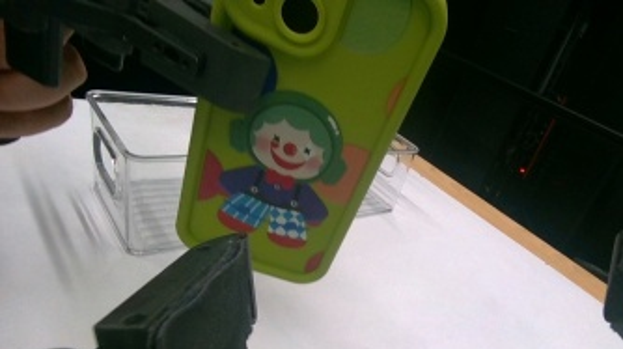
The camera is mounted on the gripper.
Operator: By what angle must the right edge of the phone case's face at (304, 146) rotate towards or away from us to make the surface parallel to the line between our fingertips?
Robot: 0°.
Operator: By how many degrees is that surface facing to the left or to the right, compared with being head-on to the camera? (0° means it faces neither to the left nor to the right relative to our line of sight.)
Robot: To the left by 12°.
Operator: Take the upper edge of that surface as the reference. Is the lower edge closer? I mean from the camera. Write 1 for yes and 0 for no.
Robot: 0
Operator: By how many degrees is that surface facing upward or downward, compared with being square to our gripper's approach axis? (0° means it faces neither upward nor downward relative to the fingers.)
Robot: Downward by 18°.
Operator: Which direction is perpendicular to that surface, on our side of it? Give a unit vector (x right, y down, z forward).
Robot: [-0.17, 0.48, -0.86]
